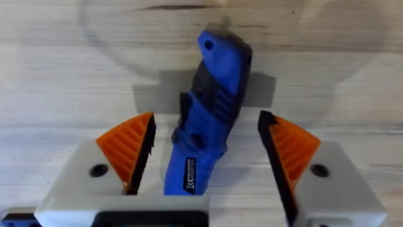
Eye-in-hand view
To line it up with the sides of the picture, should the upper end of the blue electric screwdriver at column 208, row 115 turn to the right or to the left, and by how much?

Turn it left by 18 degrees

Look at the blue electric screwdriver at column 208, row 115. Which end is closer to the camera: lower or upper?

Upper

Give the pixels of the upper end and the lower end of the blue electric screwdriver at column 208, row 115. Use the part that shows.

column 234, row 32 and column 180, row 199

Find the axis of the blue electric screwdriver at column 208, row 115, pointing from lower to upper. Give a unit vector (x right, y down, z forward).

(0.26, -0.84, -0.47)

